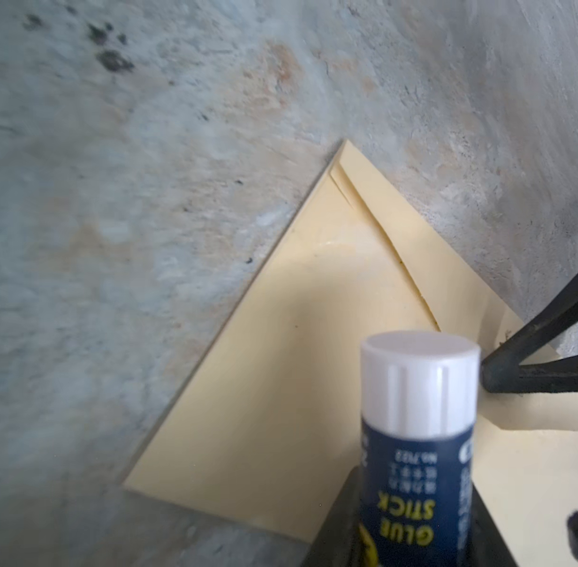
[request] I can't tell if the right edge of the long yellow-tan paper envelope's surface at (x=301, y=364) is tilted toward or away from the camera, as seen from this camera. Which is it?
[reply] Away from the camera
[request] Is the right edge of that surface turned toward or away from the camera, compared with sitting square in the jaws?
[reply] Away from the camera
